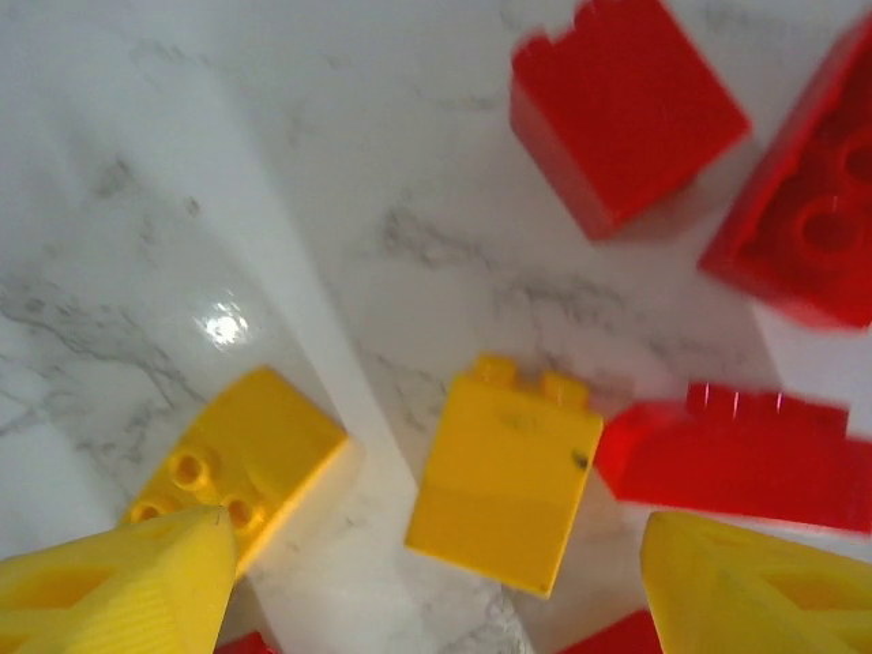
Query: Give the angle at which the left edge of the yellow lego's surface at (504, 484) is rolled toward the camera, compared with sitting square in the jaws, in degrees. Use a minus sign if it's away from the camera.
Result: -6
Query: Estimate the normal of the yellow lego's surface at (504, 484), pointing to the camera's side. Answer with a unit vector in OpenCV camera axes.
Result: x=-0.12, y=-0.02, z=-0.99
